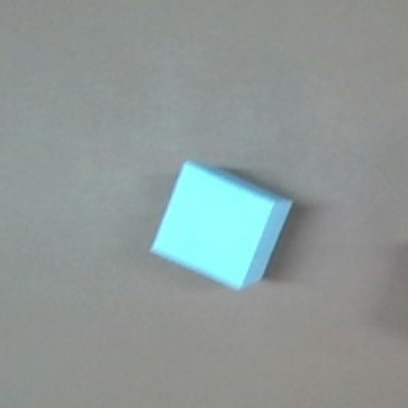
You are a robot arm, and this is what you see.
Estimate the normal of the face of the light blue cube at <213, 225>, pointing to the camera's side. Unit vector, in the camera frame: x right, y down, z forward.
(-0.26, -0.01, -0.97)
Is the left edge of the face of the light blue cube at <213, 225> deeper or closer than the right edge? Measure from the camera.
deeper
